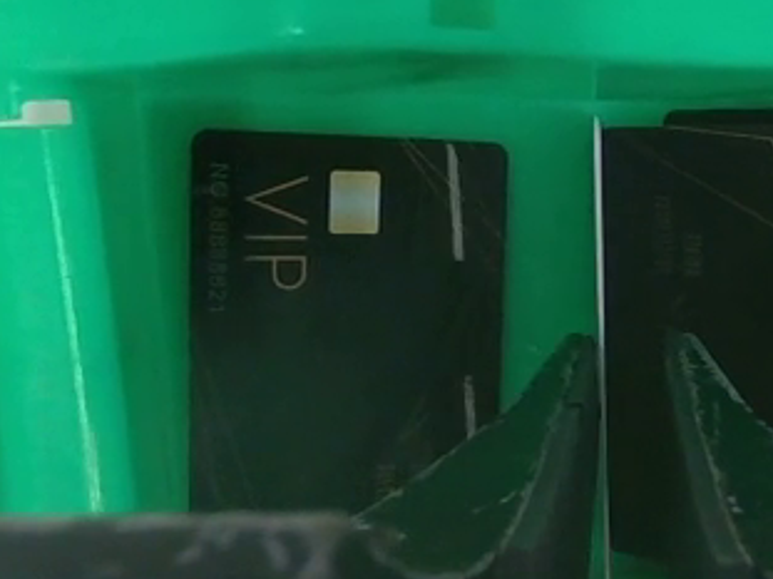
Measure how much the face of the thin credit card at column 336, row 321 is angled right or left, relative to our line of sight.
Right by 11°.
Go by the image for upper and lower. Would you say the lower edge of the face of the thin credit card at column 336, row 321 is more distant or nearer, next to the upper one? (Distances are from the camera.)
More distant.
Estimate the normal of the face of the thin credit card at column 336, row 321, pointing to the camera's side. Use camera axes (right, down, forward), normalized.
(0.23, 0.15, -0.96)
